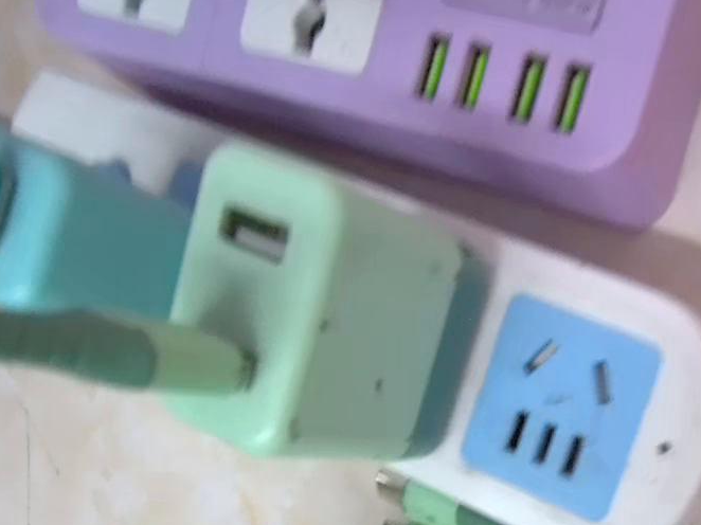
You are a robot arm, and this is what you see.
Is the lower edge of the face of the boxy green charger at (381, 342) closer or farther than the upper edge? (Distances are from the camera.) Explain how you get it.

Normal (right, down, forward): x=0.71, y=0.25, z=-0.66
Result: Farther.

